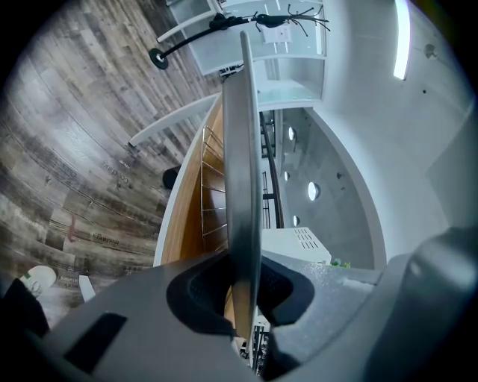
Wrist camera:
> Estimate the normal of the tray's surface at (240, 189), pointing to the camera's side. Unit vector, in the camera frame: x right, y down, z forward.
(-0.18, 0.12, -0.97)
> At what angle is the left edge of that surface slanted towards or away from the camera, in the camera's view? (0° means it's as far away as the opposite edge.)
10 degrees away
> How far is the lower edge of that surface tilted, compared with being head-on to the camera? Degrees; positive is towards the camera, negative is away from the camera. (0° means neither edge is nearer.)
-6
